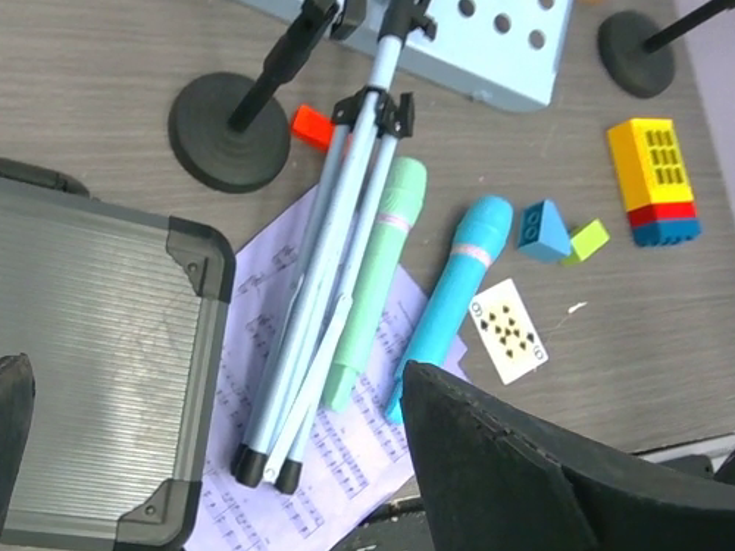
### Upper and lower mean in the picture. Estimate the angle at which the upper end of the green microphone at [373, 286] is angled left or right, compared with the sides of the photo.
17° right

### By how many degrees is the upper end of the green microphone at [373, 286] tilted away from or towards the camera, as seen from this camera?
19° away

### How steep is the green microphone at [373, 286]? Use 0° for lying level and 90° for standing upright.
5°

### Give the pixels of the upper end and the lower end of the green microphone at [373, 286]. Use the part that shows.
[413, 159] and [334, 411]

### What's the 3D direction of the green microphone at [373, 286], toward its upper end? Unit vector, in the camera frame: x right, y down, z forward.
(0.28, -0.90, 0.32)

